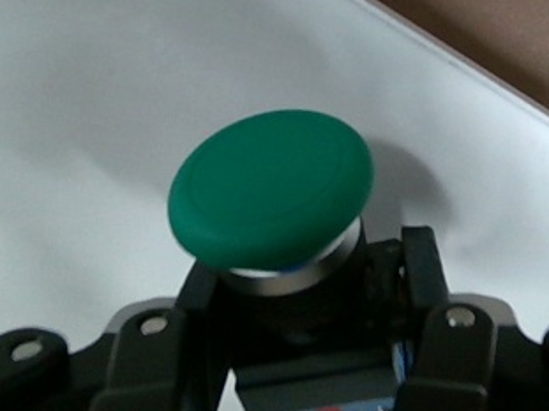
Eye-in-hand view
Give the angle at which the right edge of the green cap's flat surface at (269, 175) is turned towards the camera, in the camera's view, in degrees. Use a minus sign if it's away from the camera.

12

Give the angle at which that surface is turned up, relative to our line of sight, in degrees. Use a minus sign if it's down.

42

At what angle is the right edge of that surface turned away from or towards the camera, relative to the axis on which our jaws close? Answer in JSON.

{"direction": "towards", "degrees": 4}

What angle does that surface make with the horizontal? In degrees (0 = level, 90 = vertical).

58°

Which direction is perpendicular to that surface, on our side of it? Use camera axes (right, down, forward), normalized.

x=-0.16, y=-0.63, z=-0.76

